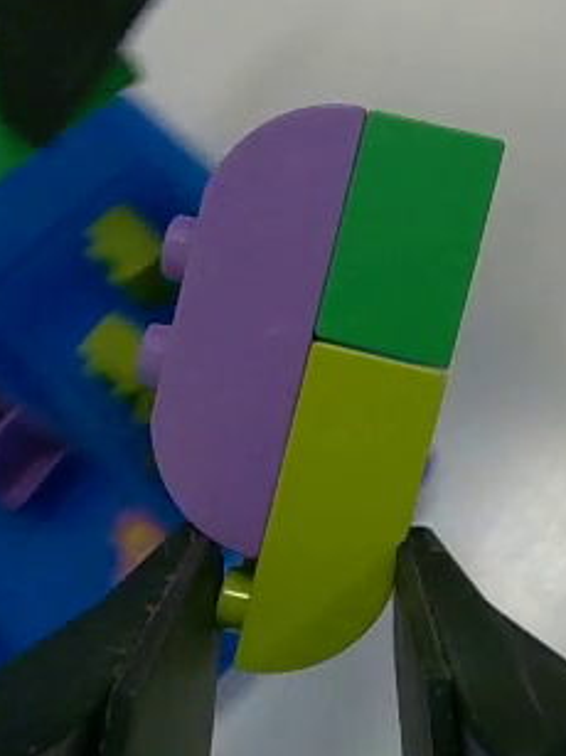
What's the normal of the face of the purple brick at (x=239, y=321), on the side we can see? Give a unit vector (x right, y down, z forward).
(-0.13, 0.02, -0.99)
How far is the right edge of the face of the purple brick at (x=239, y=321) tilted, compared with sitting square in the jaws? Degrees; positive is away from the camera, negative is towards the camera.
-3
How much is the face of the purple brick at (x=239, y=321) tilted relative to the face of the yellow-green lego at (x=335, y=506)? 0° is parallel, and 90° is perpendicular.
6°
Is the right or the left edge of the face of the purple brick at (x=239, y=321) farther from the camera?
left
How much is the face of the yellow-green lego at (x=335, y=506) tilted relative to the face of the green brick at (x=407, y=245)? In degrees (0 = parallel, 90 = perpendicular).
2°
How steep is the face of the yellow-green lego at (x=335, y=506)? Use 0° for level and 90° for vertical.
26°
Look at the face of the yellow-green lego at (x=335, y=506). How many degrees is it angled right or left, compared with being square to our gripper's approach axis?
3° right
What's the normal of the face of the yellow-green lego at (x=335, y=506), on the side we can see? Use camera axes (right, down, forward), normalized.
(-0.03, 0.06, -1.00)
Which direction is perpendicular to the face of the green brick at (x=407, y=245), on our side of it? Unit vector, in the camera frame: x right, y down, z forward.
(-0.05, 0.04, -1.00)
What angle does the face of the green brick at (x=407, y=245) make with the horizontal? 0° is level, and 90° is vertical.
24°
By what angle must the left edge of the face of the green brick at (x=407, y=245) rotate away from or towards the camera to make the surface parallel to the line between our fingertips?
turn it 1° away from the camera
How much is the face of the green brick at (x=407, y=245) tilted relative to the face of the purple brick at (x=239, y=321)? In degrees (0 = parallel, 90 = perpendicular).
4°
